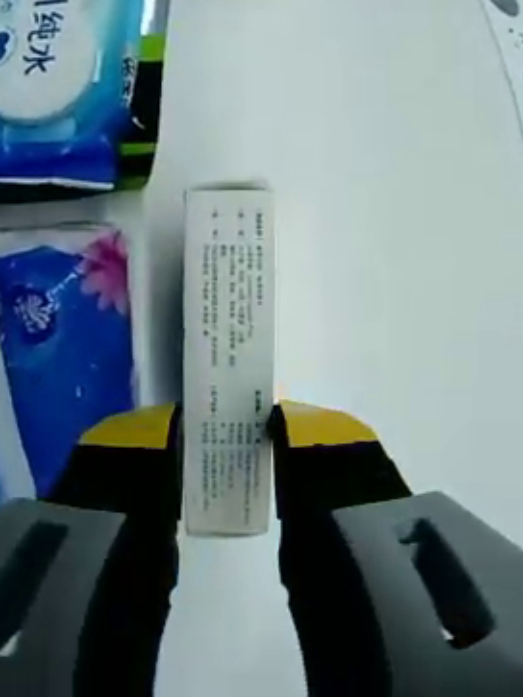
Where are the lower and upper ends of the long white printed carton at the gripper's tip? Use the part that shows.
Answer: (224, 538) and (231, 184)
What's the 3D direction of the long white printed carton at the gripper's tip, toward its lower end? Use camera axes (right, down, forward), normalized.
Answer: x=0.00, y=1.00, z=-0.06
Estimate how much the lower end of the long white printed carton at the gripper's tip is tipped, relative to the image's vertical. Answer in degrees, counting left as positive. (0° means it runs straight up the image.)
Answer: 1
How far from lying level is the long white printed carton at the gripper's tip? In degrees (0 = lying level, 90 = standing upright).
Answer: 11 degrees.
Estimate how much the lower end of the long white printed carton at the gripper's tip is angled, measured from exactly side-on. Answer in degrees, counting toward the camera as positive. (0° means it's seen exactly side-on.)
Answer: 2
